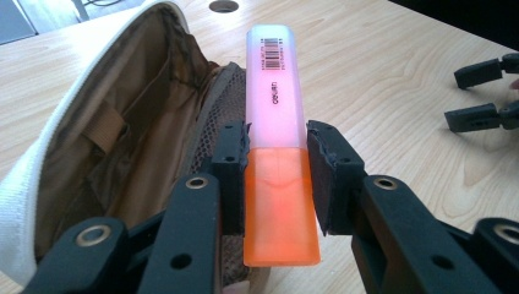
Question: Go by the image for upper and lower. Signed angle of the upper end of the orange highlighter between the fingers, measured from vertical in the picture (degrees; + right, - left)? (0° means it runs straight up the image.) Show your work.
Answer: Ends: upper [271, 24]; lower [281, 265]
Result: -2

